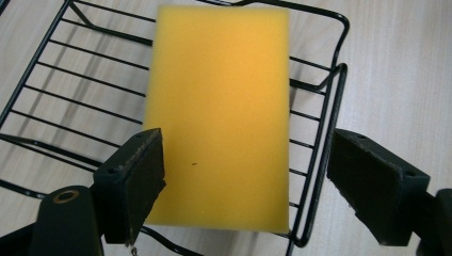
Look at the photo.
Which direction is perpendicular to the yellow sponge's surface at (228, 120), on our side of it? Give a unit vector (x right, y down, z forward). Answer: x=-0.05, y=-0.16, z=-0.99
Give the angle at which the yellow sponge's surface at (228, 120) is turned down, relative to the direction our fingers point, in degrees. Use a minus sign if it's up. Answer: -27
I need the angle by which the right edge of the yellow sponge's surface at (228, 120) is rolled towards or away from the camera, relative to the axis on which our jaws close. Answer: 3 degrees towards the camera
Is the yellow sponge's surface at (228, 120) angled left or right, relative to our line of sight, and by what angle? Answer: 2 degrees left
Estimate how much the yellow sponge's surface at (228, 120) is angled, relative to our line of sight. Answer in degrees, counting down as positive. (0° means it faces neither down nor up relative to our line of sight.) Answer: -11
